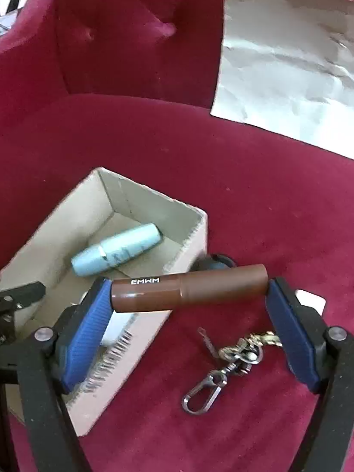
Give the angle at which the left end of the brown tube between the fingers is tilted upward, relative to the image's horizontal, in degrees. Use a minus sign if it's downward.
-7
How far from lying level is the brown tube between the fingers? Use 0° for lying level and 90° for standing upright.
3°
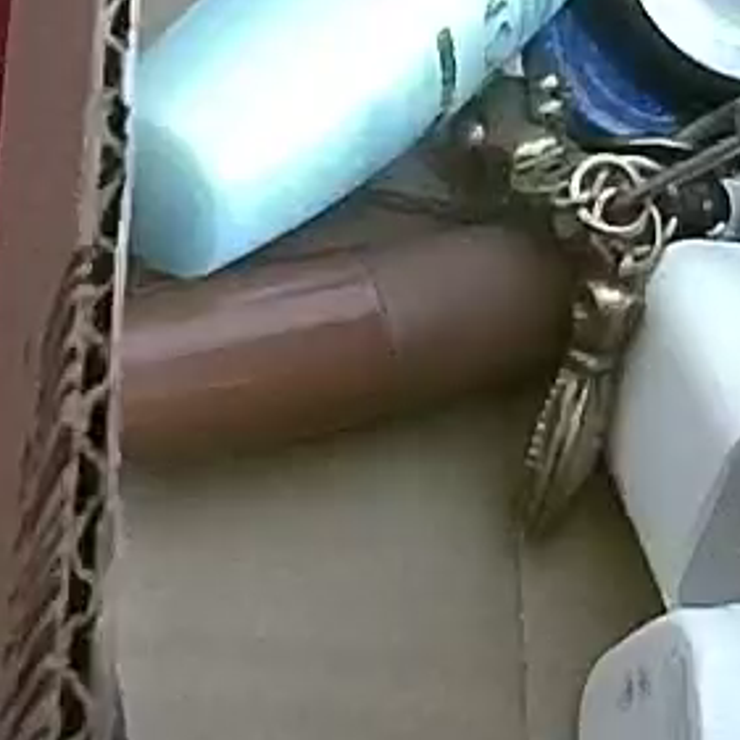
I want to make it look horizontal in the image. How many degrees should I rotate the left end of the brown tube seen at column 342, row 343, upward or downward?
turn it upward by 13°
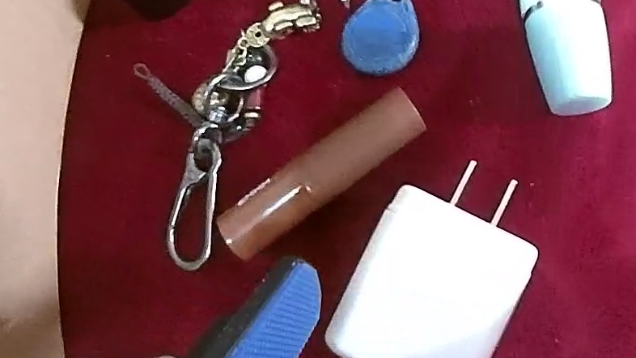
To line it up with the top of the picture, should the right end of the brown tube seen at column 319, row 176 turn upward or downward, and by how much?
turn it downward by 36°
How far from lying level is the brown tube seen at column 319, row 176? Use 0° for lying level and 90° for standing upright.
2°
